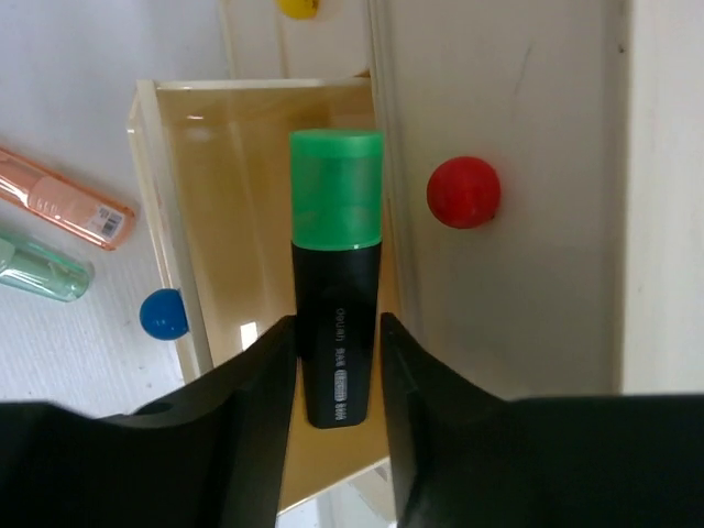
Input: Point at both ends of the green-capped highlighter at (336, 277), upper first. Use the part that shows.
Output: (336, 130) and (336, 427)
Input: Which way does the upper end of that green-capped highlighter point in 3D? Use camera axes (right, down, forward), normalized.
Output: (0.01, -0.91, -0.40)
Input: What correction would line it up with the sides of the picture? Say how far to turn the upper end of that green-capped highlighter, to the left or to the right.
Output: 0 deg.
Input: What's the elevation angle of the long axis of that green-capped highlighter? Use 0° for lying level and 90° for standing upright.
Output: 13 deg.
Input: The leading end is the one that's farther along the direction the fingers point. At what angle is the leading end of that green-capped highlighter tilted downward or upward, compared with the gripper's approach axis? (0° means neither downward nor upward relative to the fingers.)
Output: Up by 64 deg.
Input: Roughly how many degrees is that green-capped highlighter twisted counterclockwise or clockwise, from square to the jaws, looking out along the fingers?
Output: CW by 2 deg.
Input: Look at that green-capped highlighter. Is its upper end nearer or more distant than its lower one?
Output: Nearer.
